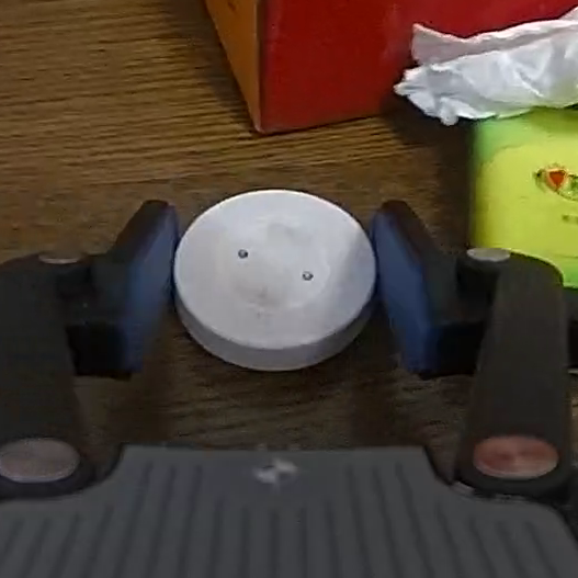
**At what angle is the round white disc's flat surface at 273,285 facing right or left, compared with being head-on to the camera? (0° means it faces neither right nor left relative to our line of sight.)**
left by 1 degree

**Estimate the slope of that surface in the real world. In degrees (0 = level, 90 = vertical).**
10 degrees

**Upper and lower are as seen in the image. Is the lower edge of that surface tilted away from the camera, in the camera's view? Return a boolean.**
false

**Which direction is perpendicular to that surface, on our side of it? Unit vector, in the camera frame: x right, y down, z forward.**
(0.01, -0.44, -0.90)

